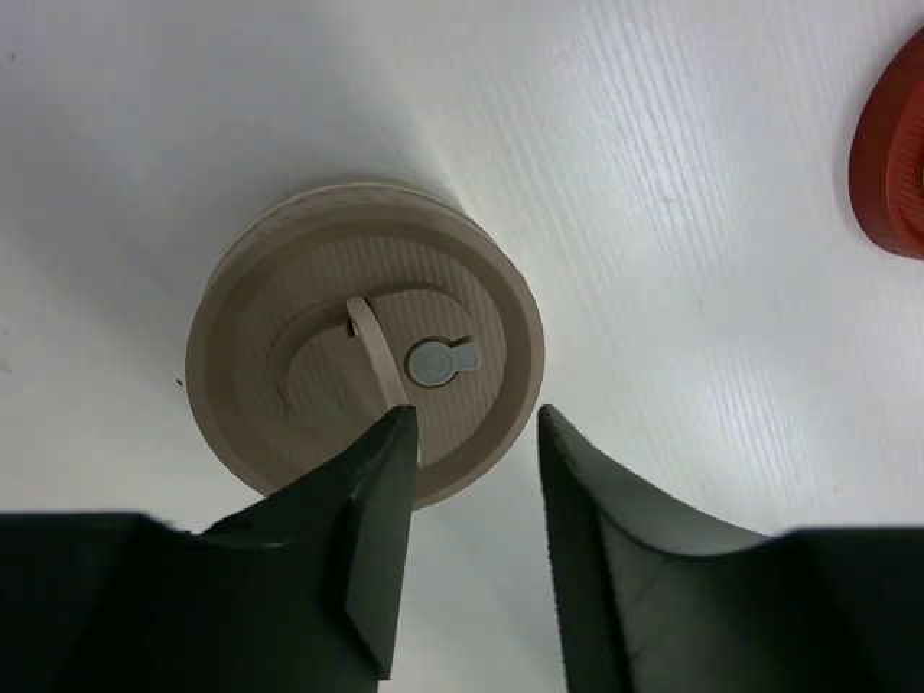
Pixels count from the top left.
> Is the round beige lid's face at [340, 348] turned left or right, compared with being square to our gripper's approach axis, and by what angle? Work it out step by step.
Normal (right, down, forward): [0.25, 0.40, -0.88]
Fingers: [0.02, -0.76, 0.65]
Result: Right by 18°.
